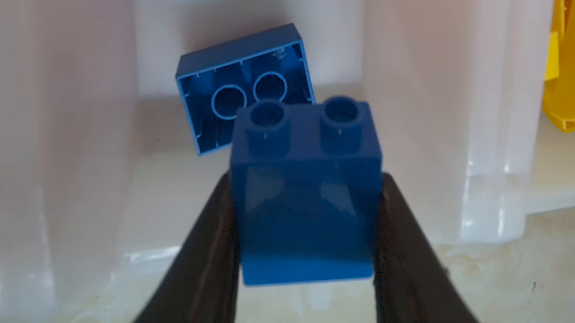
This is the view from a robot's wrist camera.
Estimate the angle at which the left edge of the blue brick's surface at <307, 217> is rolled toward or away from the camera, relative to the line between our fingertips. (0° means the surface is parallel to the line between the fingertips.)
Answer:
toward the camera by 2°
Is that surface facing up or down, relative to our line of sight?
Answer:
down
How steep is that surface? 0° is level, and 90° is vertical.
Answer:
10°
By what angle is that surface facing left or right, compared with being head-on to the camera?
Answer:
right by 4°
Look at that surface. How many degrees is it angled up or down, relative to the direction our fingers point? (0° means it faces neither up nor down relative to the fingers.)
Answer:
up by 11°
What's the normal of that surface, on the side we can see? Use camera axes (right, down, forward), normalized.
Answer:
x=0.01, y=0.64, z=-0.77
